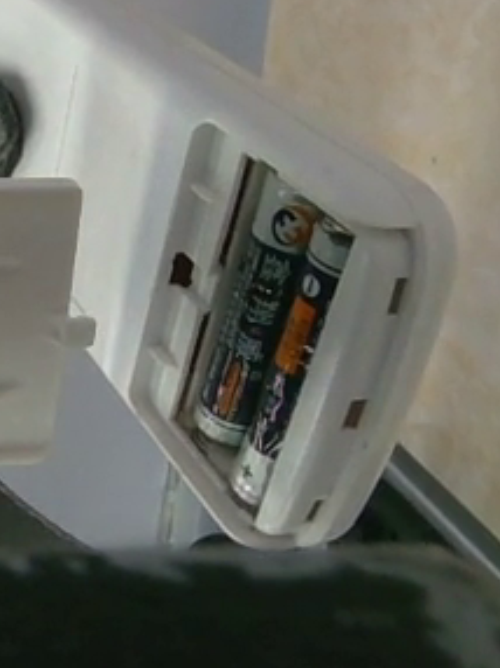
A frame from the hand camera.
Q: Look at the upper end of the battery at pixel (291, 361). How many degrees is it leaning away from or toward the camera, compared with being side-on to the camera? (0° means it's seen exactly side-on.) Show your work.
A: Ends: upper (339, 220); lower (243, 502)
Axis, lower to upper (right, down, forward): (0.26, -0.82, -0.50)
Result: Toward the camera by 32°.
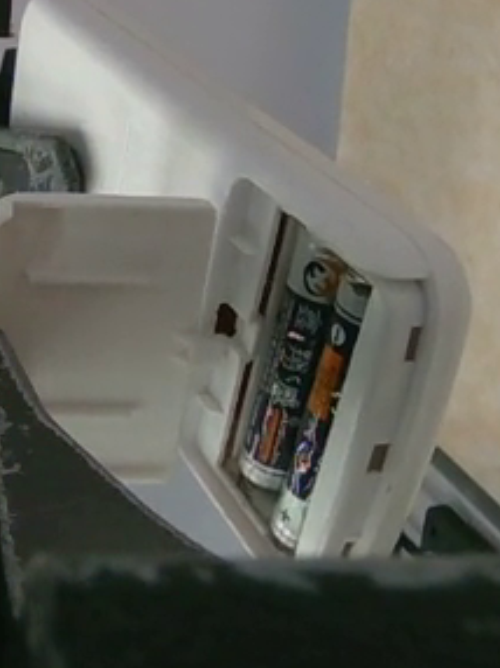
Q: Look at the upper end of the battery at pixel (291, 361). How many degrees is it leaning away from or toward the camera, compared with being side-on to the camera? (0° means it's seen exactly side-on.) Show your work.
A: Ends: upper (327, 238); lower (254, 485)
Axis, lower to upper (right, down, forward): (0.24, -0.87, -0.43)
Result: Toward the camera by 26°.
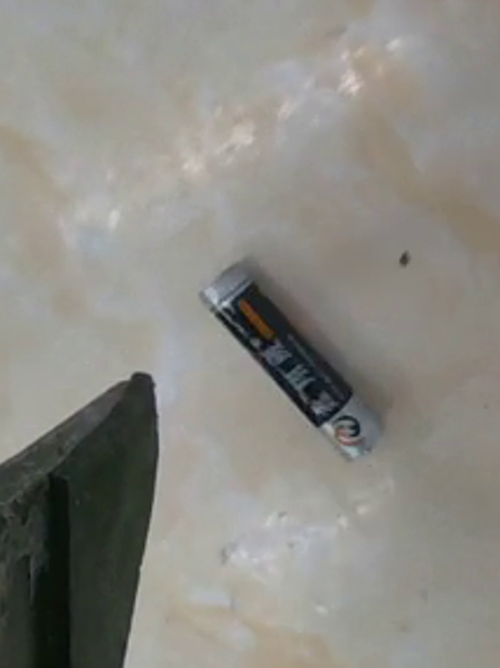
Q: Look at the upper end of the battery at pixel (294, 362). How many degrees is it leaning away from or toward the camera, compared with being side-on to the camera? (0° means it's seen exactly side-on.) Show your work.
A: Ends: upper (216, 277); lower (372, 447)
Axis, lower to upper (right, down, forward): (-0.67, -0.74, -0.07)
Result: Toward the camera by 7°.
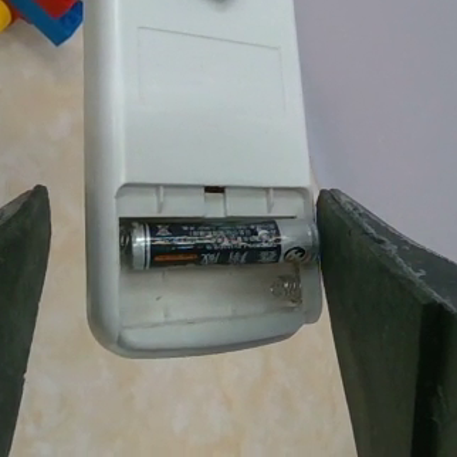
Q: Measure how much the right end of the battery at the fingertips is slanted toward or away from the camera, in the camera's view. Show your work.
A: Ends: right (317, 243); left (120, 241)
Axis, left to right (right, down, forward): (0.89, 0.02, 0.45)
Result: Away from the camera by 27°.
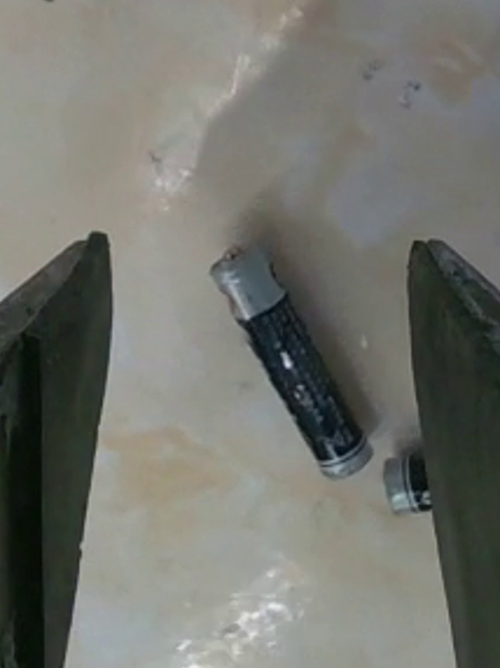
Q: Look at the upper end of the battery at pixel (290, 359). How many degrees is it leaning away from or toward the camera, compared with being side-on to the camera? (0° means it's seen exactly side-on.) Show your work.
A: Ends: upper (230, 249); lower (354, 473)
Axis, lower to upper (right, down, forward): (-0.48, -0.85, -0.21)
Result: Toward the camera by 15°.
